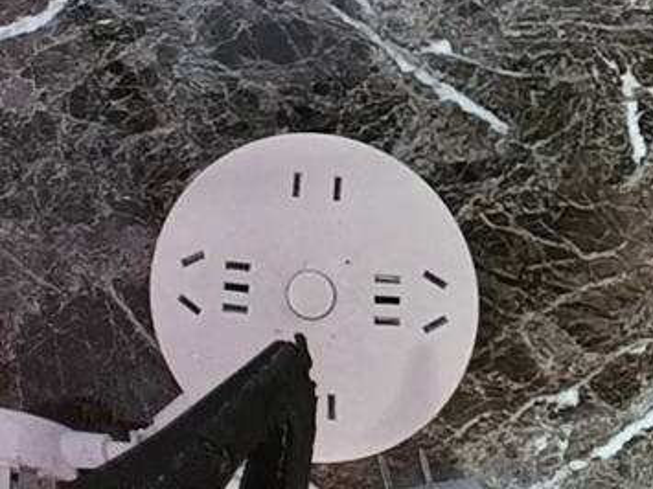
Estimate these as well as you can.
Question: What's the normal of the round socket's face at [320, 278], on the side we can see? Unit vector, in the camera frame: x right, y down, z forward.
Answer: (-0.05, -0.15, -0.99)

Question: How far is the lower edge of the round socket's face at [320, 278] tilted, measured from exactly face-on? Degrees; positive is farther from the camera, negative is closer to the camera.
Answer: -5

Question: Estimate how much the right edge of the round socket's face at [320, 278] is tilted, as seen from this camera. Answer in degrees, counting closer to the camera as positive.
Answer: 4

